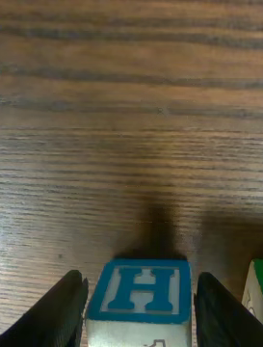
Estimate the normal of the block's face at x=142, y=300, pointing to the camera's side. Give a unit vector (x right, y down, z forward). [-0.04, -0.95, -0.31]
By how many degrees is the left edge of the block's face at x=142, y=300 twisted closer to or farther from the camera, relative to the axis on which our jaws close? Farther from the camera by 2°.
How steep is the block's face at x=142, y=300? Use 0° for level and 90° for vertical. 89°.
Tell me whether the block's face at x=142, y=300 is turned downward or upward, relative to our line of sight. Upward.
